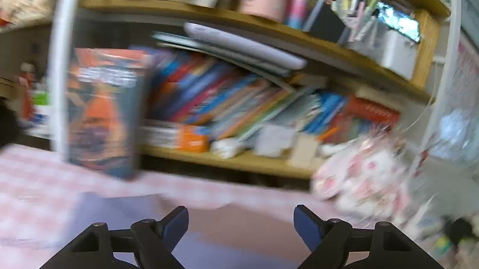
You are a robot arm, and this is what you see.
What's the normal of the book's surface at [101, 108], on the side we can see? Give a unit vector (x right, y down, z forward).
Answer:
(-0.01, 0.11, -0.99)
